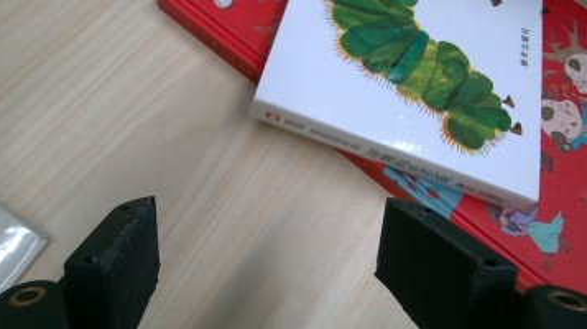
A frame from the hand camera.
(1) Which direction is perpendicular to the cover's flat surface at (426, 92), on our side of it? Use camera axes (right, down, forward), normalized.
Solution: x=0.25, y=-0.35, z=-0.90
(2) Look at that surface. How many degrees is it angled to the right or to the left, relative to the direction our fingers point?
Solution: 7° right
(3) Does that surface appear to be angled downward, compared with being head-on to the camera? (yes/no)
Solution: no
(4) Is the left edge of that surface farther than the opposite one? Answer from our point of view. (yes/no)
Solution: no
